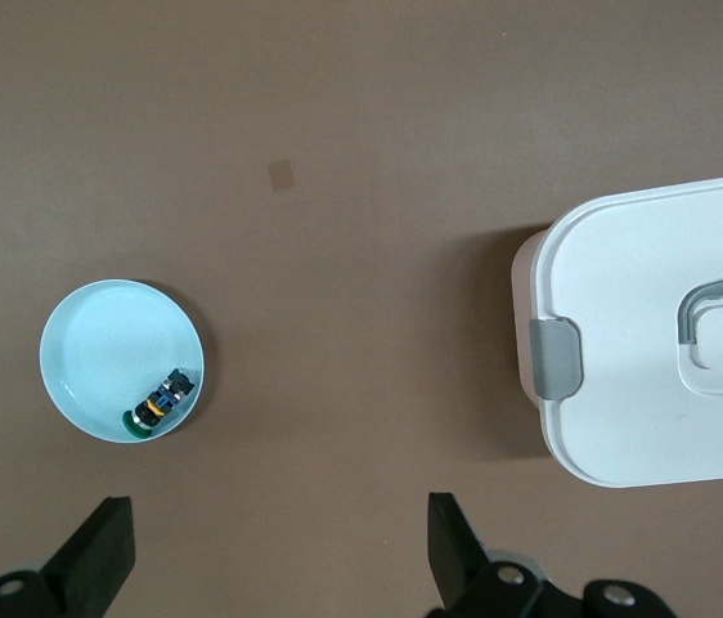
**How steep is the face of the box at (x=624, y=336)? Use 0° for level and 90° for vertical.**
0°.

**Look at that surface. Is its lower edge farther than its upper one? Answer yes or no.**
Yes.

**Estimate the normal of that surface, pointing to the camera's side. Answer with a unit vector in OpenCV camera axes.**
x=0.04, y=0.12, z=-0.99

